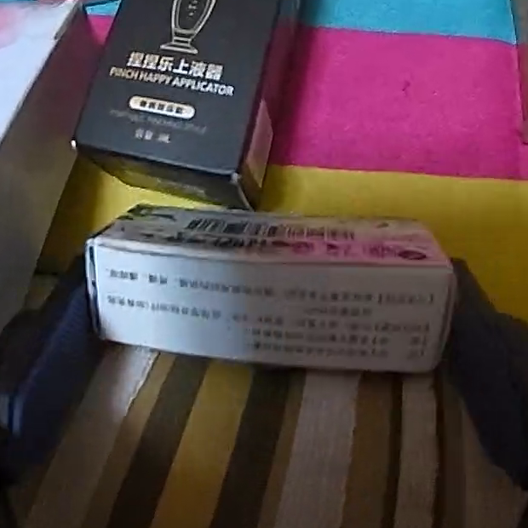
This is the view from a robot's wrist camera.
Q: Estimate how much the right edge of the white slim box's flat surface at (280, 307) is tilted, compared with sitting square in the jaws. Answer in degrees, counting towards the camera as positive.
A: 6
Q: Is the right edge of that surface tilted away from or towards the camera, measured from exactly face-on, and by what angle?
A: Towards by 5 degrees
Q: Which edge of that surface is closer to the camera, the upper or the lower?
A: Upper
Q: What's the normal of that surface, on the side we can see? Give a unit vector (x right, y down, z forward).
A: x=-0.11, y=0.37, z=-0.92
